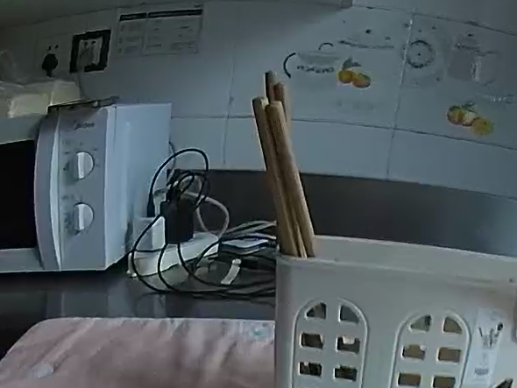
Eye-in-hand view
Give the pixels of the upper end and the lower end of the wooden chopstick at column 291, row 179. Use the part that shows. column 272, row 101 and column 310, row 257
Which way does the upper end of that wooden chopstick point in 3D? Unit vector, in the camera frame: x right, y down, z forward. x=-0.27, y=-0.87, z=-0.42
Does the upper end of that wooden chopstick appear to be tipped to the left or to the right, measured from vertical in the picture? to the left
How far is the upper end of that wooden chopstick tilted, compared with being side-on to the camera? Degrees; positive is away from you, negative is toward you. -25
